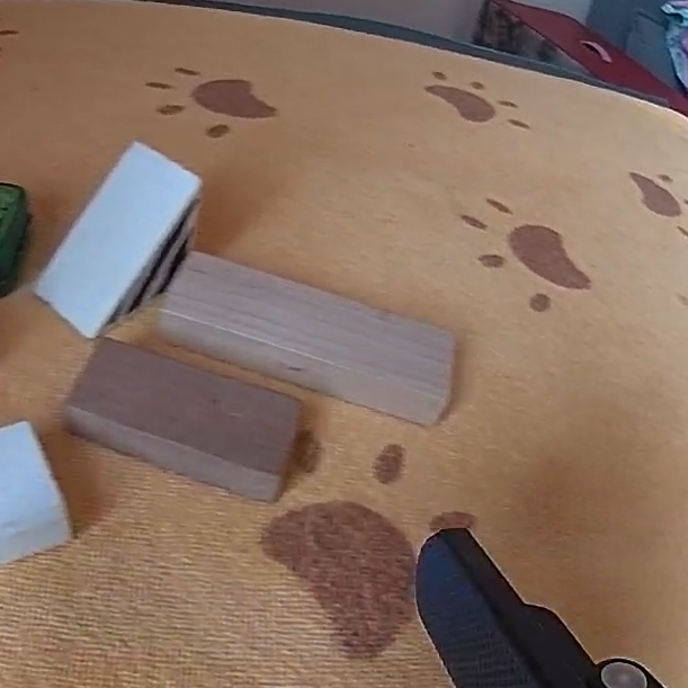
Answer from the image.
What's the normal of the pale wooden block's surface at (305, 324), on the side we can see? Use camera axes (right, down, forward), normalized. (0.25, -0.62, -0.74)
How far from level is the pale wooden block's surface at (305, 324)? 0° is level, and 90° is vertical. 4°.
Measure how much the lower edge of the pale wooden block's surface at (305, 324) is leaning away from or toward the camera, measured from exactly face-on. Toward the camera by 41°.
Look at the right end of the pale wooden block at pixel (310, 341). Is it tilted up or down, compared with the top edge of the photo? Down.
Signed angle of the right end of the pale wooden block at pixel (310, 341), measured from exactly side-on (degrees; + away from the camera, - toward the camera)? 1
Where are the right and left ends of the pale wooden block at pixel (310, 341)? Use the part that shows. (453, 389) and (165, 294)
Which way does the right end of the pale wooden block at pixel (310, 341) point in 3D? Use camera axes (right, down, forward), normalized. (0.95, 0.31, 0.07)
